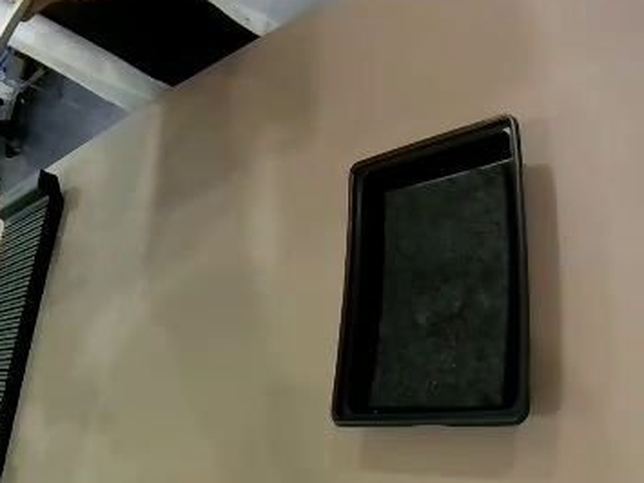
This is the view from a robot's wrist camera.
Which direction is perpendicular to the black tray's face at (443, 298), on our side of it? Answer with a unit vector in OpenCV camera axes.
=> x=-0.62, y=-0.38, z=-0.68
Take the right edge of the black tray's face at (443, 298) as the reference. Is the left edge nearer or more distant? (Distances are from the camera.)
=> more distant
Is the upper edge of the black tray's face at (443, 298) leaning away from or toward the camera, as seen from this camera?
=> away from the camera
